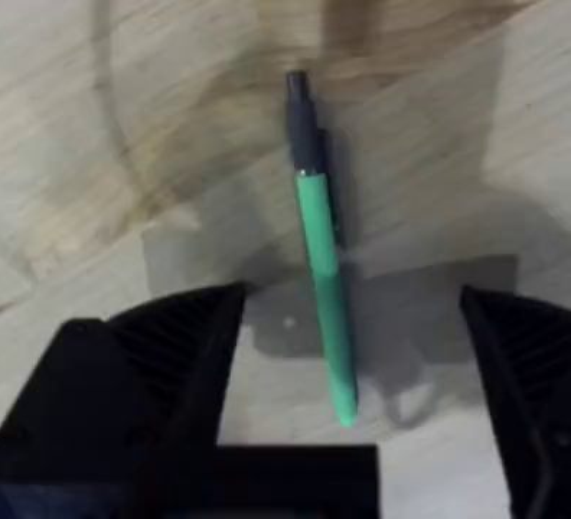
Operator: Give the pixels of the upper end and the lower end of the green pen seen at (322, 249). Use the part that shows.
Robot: (295, 71) and (349, 426)
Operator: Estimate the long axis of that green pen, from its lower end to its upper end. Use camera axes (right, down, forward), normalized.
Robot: [-0.17, -0.91, -0.39]
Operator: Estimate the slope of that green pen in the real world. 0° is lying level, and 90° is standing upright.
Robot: 1°
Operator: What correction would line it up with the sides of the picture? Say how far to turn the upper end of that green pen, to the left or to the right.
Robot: turn it right by 9°
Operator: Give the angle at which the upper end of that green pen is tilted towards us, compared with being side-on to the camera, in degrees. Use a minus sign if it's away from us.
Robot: 25
